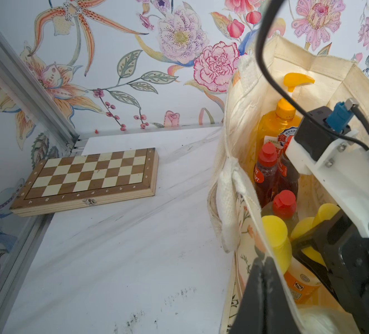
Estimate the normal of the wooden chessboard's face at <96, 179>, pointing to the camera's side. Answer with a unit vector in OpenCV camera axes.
x=-0.20, y=-0.64, z=-0.74
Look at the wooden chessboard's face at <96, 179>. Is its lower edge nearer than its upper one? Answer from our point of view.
Yes.
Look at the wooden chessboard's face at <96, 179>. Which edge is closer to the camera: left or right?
Right.
